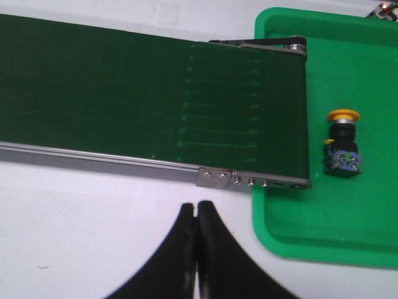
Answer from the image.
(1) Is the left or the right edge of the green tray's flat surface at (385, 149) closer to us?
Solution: Left
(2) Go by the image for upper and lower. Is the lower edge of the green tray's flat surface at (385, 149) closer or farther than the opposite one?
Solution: Closer
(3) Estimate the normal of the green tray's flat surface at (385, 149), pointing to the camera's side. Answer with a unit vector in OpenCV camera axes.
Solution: [0.09, -0.36, -0.93]
